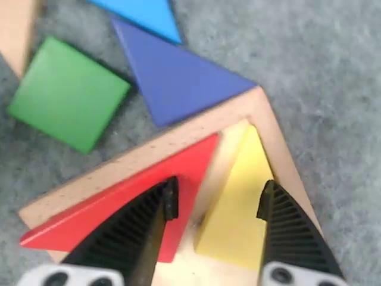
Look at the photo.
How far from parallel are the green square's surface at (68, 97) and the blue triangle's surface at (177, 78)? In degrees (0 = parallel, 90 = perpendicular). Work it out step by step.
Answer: Normal (right, down, forward): [0.13, 0.25, -0.96]
Other normal: [0.13, 0.21, -0.97]
Result: 3°
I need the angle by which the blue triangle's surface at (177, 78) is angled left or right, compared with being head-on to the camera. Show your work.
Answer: Normal (right, down, forward): [0.13, 0.21, -0.97]
Result: right by 5°
